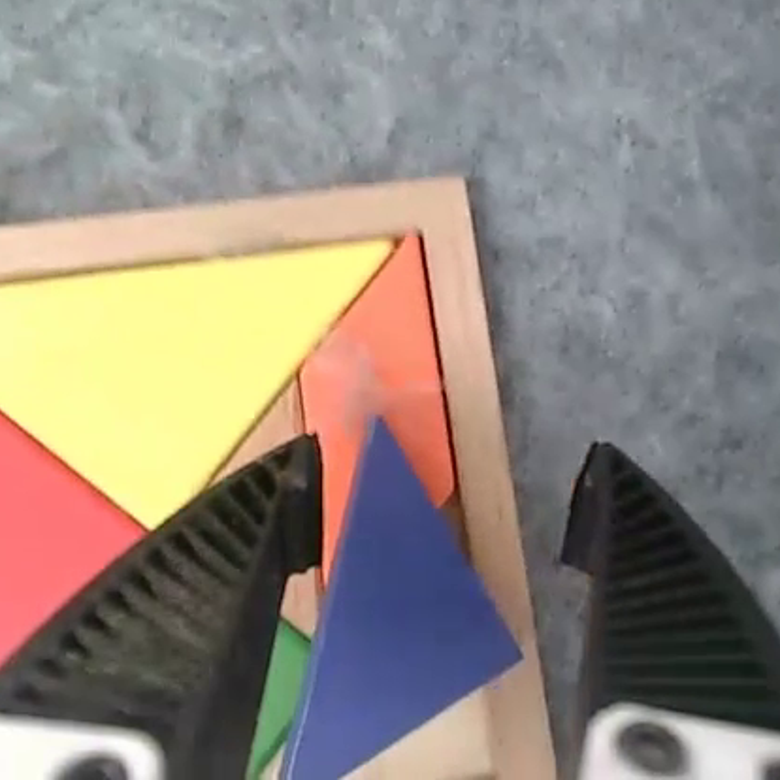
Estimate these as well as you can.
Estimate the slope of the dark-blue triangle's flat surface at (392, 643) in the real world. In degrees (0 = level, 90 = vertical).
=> 2 degrees.
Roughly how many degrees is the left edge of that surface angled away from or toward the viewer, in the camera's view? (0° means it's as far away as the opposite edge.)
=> Toward by 2 degrees.
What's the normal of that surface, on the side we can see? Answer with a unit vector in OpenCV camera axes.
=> (0.03, -0.08, -1.00)
